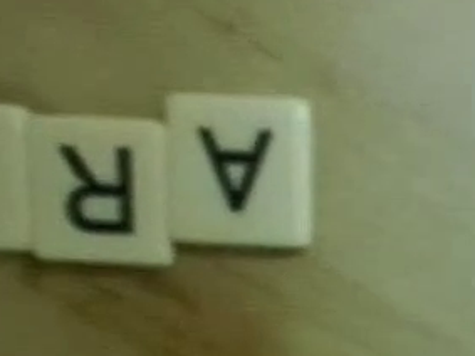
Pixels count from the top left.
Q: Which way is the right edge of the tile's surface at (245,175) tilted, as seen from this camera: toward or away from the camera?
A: Toward the camera.
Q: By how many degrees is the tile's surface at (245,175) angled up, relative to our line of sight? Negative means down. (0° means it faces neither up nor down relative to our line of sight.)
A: 3
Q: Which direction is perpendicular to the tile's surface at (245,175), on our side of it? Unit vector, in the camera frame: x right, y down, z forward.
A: x=-0.23, y=-0.06, z=-0.97
